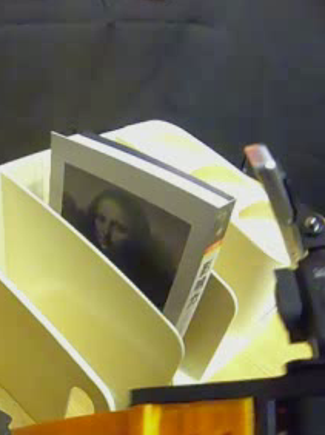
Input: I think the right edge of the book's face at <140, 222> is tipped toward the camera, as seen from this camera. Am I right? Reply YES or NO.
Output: YES
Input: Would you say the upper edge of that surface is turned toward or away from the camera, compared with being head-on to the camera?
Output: toward
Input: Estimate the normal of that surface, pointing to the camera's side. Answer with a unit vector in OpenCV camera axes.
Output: [-0.58, 0.25, -0.78]
